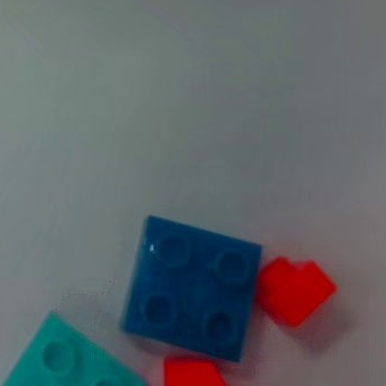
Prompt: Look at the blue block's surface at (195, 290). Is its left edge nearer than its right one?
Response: yep

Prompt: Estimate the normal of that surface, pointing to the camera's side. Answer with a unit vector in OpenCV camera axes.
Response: x=0.16, y=-0.18, z=-0.97

